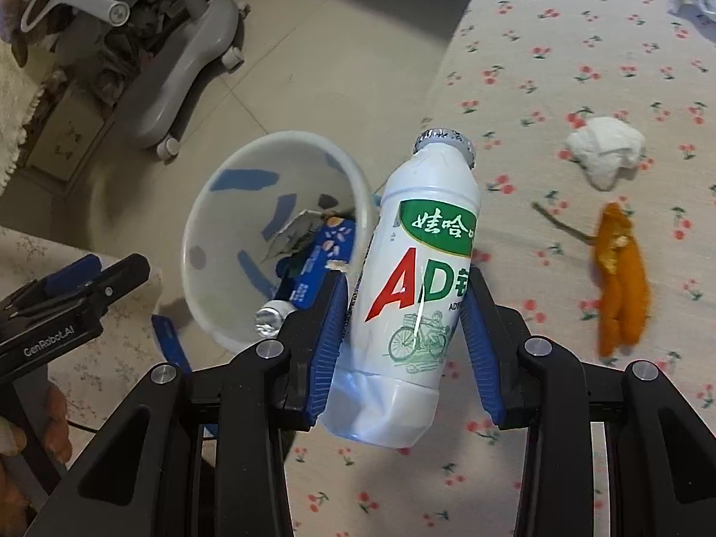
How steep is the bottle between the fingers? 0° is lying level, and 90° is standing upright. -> 4°
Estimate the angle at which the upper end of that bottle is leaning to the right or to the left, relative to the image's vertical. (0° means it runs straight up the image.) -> to the right by 14°
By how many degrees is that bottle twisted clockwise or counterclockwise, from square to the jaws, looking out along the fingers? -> clockwise by 18°
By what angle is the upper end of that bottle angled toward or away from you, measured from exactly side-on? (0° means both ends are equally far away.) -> away from me by 12°
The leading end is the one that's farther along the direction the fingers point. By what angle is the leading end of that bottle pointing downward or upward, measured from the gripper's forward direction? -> upward by 50°
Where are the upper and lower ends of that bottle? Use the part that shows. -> column 447, row 129 and column 370, row 444
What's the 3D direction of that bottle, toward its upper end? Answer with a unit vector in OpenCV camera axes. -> x=0.28, y=-0.94, z=0.18
